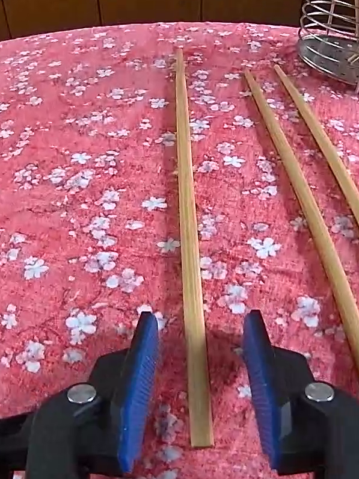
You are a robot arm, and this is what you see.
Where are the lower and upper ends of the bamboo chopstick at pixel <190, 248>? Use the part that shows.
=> <203, 447> and <179, 48>
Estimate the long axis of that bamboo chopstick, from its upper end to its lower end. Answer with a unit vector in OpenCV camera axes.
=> x=0.03, y=0.79, z=-0.61
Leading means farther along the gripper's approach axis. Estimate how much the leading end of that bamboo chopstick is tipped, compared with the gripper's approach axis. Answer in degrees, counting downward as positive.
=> -36
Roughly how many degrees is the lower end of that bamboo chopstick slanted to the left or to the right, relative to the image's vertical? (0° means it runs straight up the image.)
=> 3 deg to the right
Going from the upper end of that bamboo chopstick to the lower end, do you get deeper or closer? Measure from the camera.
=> closer
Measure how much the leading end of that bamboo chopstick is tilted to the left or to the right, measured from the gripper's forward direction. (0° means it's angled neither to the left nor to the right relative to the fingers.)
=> 4 deg to the left
